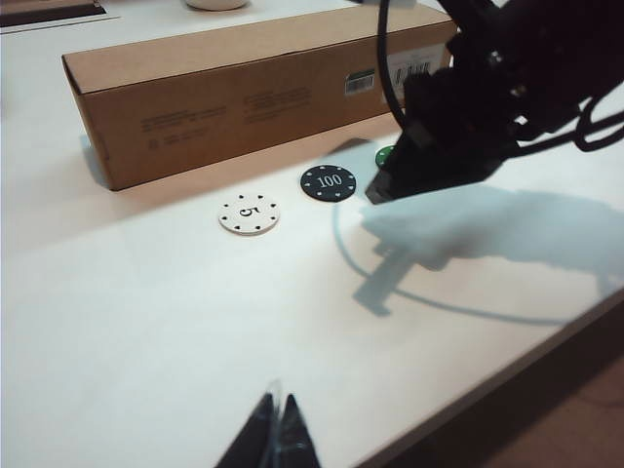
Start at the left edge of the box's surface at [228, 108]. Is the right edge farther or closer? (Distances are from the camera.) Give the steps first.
Normal (right, down, forward): [0.51, 0.57, -0.64]
Result: farther
